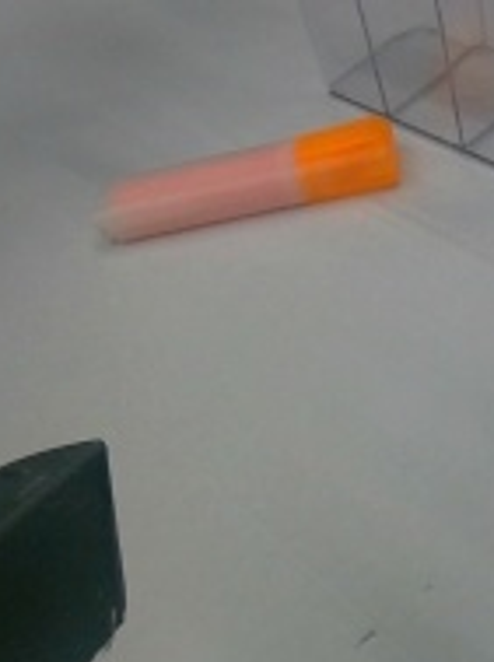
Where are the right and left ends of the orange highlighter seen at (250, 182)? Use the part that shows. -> (396, 148) and (97, 217)
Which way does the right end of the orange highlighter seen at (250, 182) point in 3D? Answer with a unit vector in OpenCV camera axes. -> x=0.93, y=-0.20, z=-0.32
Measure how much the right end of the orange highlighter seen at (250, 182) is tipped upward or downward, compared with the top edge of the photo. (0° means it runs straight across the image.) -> 13° up
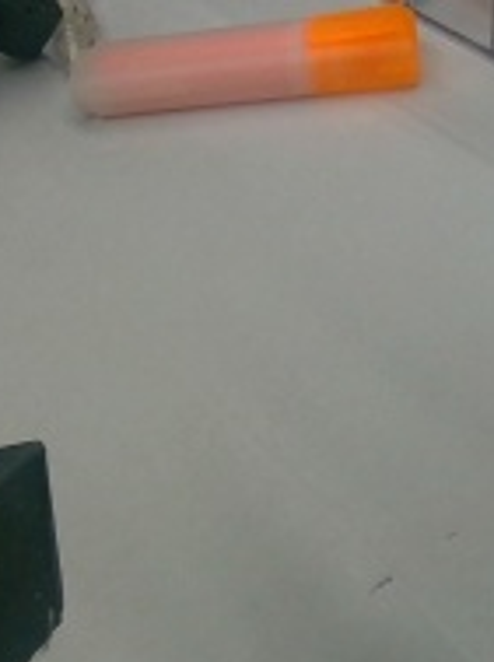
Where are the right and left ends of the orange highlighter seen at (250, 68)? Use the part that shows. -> (421, 61) and (73, 76)
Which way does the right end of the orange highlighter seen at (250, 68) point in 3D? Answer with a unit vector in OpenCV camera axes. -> x=0.97, y=-0.01, z=-0.23
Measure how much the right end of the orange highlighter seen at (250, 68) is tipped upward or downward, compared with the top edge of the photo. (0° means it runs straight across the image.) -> 2° up
